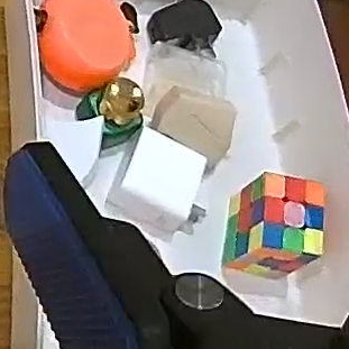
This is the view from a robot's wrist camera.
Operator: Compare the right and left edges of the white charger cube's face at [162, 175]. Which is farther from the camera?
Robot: right
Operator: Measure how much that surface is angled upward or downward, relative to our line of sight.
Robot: 23 degrees up
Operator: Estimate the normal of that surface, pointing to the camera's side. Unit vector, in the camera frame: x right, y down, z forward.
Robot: (0.45, -0.35, -0.82)
